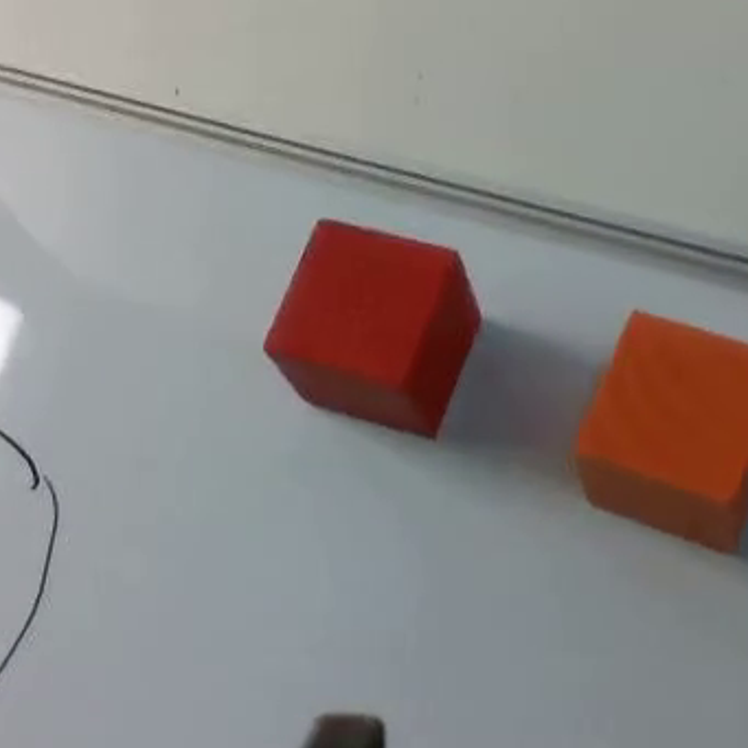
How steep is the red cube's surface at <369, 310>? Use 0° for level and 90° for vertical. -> 1 deg
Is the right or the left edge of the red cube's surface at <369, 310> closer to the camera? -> the right edge
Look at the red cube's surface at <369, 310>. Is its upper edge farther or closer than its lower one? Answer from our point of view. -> farther
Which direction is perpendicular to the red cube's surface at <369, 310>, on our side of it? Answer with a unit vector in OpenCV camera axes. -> (-0.24, -0.38, -0.89)
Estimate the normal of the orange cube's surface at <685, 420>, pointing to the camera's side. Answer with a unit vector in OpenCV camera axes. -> (-0.25, -0.40, -0.88)
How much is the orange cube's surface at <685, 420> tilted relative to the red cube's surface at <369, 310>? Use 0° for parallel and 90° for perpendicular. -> 1 deg
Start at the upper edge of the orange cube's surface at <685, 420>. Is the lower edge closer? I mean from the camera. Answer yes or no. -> yes
